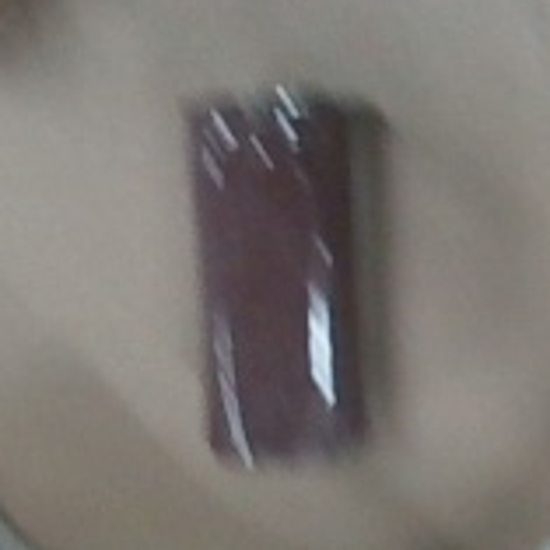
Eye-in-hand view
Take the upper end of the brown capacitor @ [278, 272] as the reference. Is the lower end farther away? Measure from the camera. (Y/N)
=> Y
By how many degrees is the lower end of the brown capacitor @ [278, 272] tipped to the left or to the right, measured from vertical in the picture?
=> To the right by 2 degrees.
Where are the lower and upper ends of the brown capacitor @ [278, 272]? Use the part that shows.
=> [286, 461] and [271, 89]
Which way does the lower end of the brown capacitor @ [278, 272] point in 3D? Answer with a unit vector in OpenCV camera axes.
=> (0.05, 0.97, 0.23)
